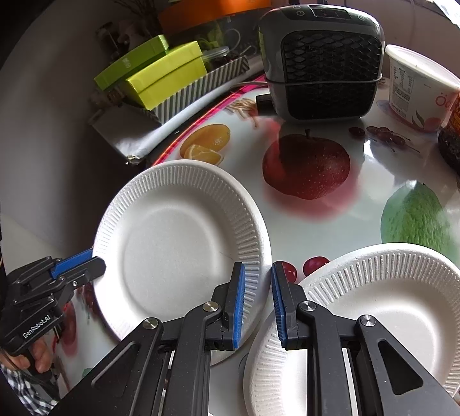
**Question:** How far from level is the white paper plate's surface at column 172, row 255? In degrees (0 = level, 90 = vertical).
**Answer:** 8 degrees

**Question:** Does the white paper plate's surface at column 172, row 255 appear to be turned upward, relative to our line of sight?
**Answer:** yes

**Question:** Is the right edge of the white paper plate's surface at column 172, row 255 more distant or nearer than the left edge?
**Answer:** nearer

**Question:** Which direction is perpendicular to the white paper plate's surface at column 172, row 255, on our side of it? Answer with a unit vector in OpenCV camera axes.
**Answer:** x=-0.29, y=-0.38, z=-0.88

